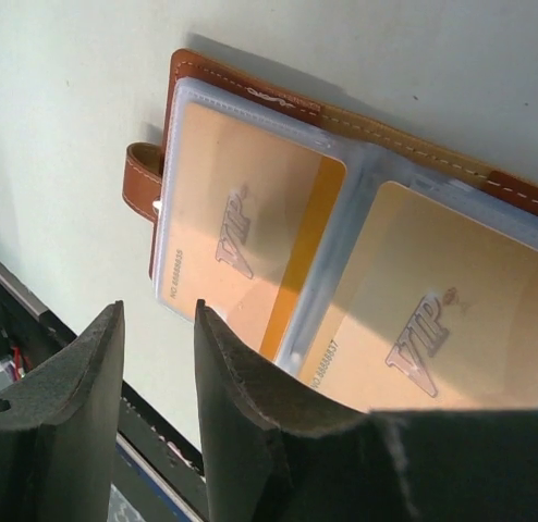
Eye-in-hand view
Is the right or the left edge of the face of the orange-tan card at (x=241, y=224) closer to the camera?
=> Right
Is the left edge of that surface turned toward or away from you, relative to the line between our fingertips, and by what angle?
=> Away by 45°
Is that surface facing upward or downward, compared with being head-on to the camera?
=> Down
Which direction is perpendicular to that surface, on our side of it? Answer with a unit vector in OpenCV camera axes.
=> [-0.55, 0.38, -0.74]
